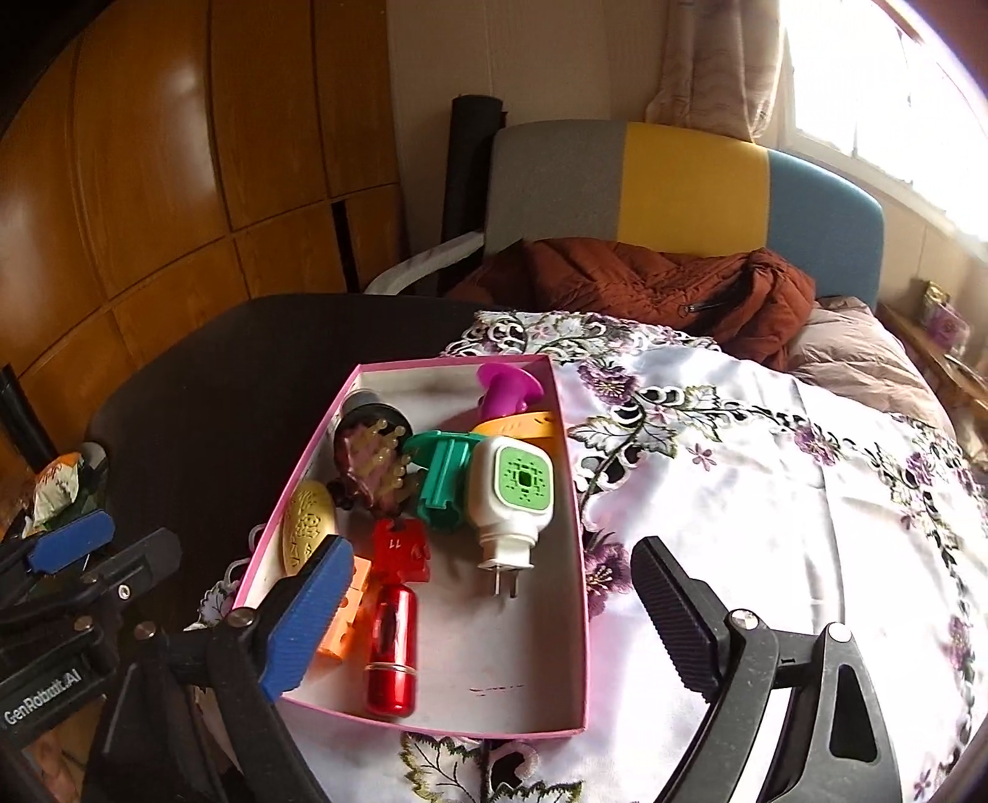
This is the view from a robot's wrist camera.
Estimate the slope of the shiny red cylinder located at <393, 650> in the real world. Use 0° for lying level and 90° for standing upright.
1°.

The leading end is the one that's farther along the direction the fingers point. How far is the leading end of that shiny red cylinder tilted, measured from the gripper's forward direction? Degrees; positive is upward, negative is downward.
24

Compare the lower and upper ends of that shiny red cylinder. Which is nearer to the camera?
The lower end.

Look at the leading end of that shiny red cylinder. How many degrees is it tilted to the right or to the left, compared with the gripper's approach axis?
To the left by 6°.

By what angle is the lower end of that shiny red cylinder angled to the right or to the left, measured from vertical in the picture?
To the left by 1°.

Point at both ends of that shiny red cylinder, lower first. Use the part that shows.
<392, 716> and <395, 583>

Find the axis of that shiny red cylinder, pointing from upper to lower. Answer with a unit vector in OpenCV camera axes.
[0.10, 0.56, -0.82]

